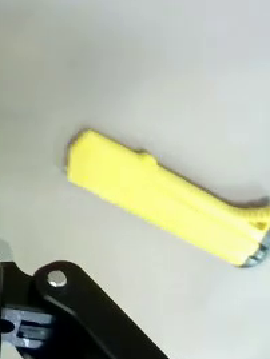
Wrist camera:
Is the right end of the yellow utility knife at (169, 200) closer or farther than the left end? Farther.
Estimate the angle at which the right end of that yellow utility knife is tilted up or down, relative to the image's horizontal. Down by 27°.
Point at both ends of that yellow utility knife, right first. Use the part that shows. (267, 251) and (68, 150)
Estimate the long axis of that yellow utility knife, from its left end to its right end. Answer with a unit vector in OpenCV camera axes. (0.77, 0.37, 0.52)
